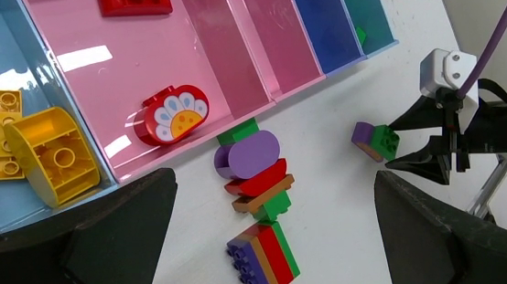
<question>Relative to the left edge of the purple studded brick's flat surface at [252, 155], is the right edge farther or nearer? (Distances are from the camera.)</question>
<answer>Farther.</answer>
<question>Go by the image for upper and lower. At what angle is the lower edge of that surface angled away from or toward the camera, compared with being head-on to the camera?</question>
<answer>Toward by 5 deg.</answer>
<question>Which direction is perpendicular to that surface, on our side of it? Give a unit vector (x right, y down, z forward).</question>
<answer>(0.52, -0.11, -0.85)</answer>
